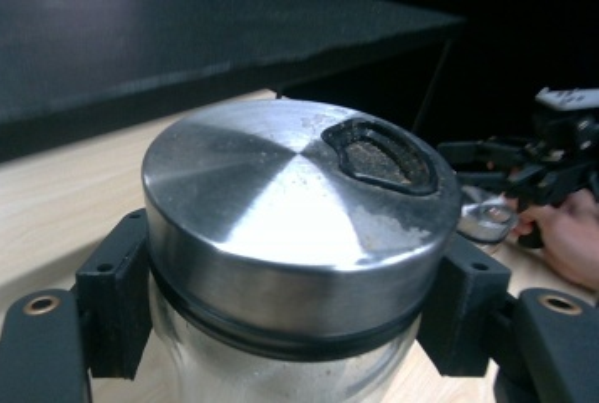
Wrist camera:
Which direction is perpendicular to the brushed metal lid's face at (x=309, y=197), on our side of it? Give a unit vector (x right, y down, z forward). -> (0.14, -0.77, -0.63)
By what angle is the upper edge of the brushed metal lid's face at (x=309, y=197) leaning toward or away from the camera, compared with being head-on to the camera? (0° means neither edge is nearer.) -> 51° away from the camera.
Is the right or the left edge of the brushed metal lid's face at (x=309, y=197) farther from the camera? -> The right edge.
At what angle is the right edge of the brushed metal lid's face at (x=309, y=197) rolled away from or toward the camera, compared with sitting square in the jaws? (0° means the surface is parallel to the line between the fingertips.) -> 2° away from the camera.
